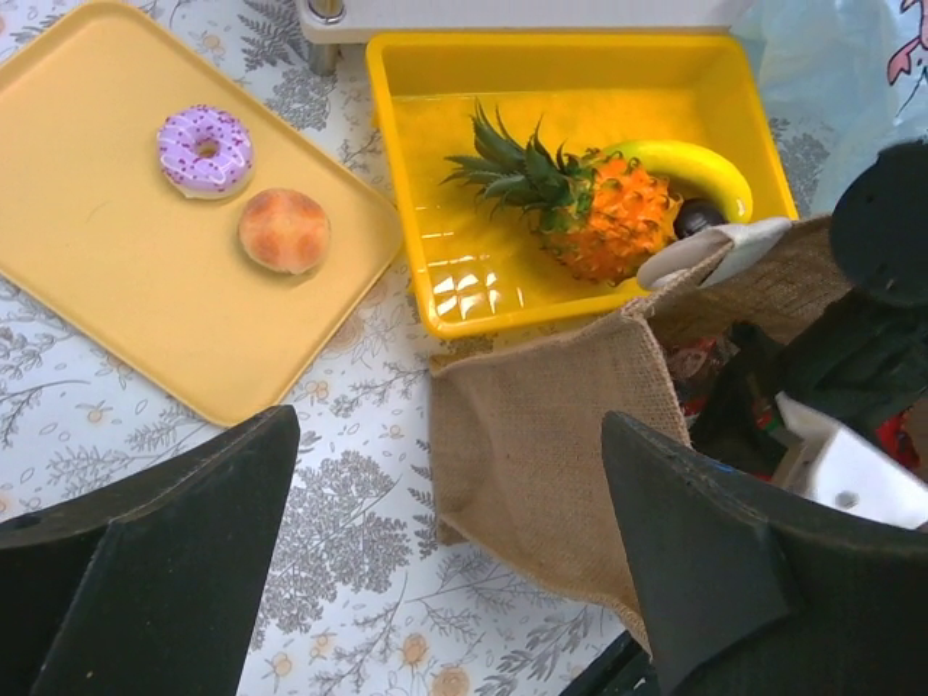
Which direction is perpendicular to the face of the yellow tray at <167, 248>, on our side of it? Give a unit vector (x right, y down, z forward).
x=0.28, y=-0.21, z=-0.94
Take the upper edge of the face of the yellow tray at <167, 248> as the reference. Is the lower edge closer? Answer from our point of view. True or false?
true
